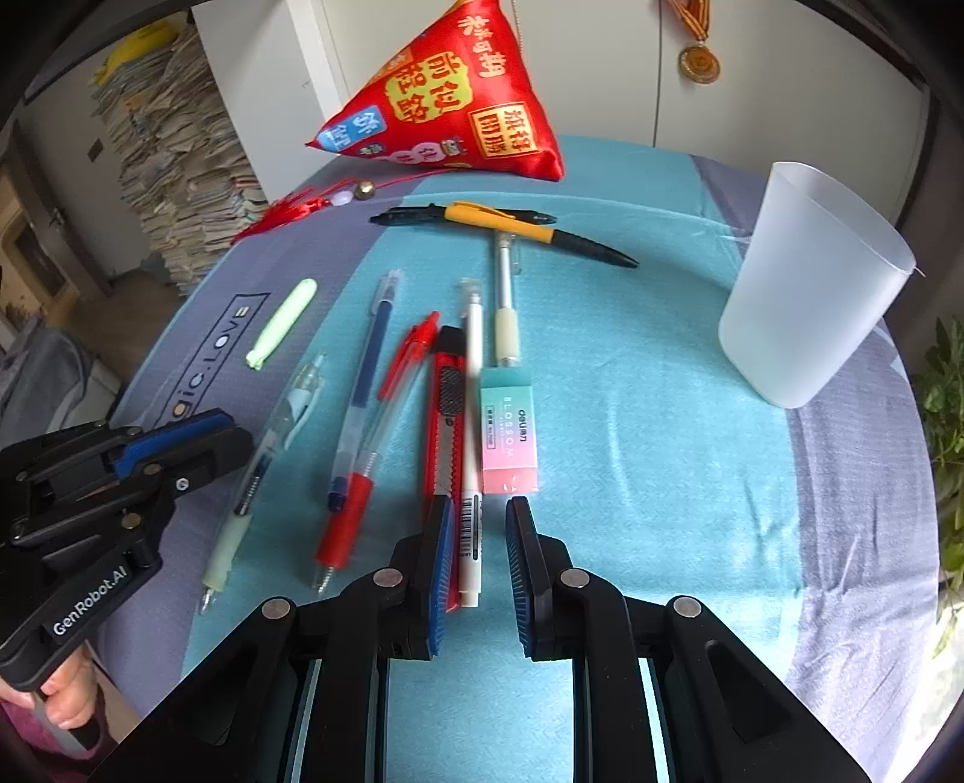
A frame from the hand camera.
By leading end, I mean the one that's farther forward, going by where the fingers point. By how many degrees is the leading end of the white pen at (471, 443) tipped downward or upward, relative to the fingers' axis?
43 degrees up
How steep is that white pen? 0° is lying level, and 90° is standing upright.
2 degrees
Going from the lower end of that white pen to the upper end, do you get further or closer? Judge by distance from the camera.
further
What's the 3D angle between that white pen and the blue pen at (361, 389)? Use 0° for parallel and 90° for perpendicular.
2 degrees
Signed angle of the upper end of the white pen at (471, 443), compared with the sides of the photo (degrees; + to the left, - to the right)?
-1
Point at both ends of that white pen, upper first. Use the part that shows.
(474, 280) and (469, 606)
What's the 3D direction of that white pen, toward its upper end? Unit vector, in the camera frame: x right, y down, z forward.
[0.00, -0.82, 0.57]
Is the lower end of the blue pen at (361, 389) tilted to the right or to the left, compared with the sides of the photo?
left
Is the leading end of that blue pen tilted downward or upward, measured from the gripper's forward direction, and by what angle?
41 degrees up
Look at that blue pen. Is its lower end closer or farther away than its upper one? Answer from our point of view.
closer
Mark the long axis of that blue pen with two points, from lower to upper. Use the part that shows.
(336, 512) and (395, 269)
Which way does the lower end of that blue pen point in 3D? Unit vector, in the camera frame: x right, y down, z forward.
[-0.01, 0.80, -0.60]
